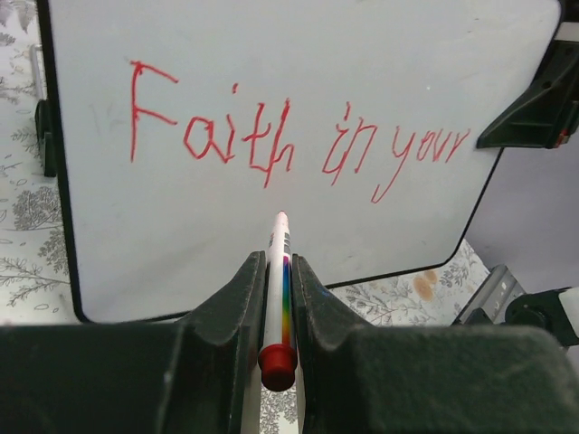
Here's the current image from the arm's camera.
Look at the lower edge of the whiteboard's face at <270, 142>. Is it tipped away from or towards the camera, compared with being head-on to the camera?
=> away
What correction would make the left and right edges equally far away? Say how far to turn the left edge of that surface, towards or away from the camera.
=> turn it 26 degrees away from the camera
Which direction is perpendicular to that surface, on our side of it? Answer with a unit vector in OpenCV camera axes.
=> (0.46, 0.46, -0.76)
